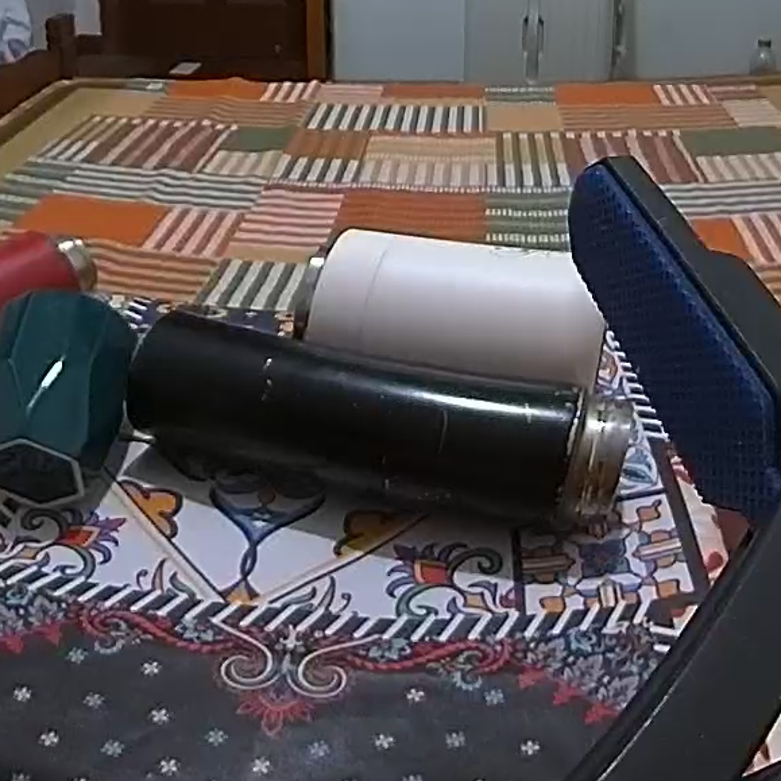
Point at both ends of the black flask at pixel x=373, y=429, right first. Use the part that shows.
x=620, y=473 and x=131, y=358
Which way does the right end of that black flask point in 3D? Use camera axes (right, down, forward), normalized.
[0.93, 0.23, -0.28]
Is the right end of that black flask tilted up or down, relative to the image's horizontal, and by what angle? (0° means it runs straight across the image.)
13 degrees down.
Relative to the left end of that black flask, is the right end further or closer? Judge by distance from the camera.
Closer.
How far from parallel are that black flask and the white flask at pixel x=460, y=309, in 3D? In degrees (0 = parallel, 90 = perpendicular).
2 degrees.
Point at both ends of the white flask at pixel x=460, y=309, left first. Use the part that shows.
x=313, y=280 and x=607, y=330
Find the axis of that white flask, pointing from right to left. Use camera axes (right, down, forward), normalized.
[-0.94, -0.25, 0.25]
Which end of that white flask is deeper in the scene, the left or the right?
Left.
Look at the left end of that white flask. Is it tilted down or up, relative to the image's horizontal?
Up.
